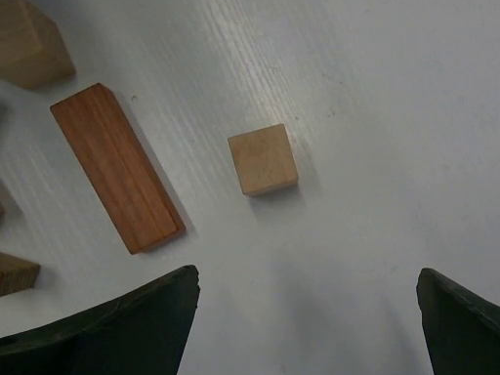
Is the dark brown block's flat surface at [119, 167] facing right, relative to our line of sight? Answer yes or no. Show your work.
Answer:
Normal (right, down, forward): x=-0.11, y=-0.06, z=-0.99
Result: no
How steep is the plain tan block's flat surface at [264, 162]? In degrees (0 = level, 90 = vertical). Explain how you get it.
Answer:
Normal (right, down, forward): x=-0.11, y=-0.07, z=-0.99
Up: x=-0.11, y=-0.07, z=-0.99
Result: 0°
